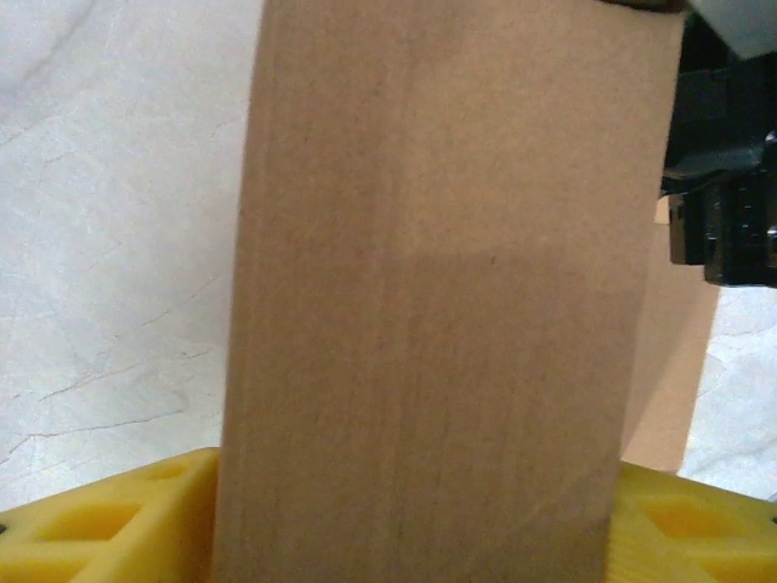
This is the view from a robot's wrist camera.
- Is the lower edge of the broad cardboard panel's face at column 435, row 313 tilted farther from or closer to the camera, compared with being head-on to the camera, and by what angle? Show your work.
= Normal (right, down, forward): [0.07, 0.07, -0.99]
Result: Farther from the camera by 7°.
